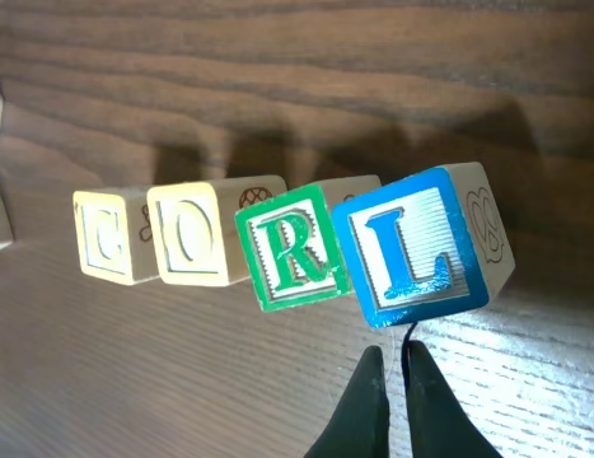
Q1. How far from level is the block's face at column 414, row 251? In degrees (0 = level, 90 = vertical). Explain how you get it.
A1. Normal (right, down, forward): (-0.61, 0.15, -0.78)
Up: (-0.62, 0.15, -0.77)
Result: 1°

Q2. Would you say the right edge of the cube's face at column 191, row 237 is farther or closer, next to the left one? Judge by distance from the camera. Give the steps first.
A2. Normal (right, down, forward): (-0.62, 0.14, -0.78)
Result: closer

